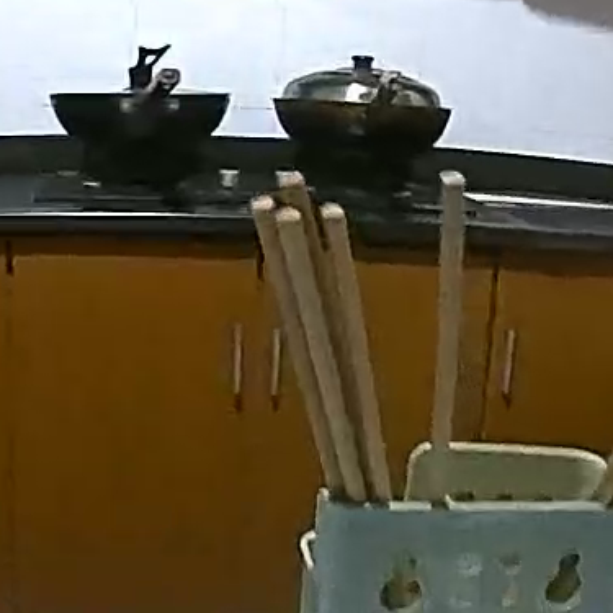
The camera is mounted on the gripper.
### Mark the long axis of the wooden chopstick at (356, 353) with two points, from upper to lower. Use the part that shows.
(329, 204) and (380, 503)

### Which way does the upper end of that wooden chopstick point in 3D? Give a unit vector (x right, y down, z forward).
x=-0.17, y=-0.83, z=-0.53

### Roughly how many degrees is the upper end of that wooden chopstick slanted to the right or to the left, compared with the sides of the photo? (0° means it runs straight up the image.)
left by 10 degrees

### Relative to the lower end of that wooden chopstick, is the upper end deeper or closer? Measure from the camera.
closer

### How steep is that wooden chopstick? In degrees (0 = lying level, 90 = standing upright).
64 degrees

